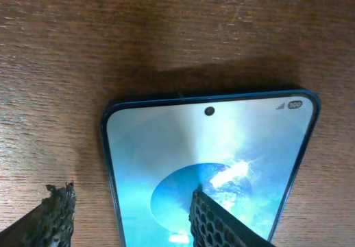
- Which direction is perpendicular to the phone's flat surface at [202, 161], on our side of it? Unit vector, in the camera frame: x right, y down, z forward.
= x=0.17, y=0.50, z=-0.85
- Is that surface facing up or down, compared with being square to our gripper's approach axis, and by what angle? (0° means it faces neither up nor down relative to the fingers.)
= 4 deg down
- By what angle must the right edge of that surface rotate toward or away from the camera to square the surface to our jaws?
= turn it 1 deg toward the camera
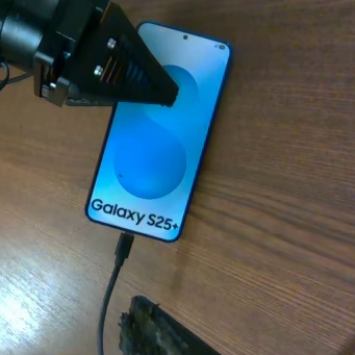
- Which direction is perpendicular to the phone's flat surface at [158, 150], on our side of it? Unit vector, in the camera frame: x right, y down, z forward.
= x=0.32, y=-0.01, z=-0.95
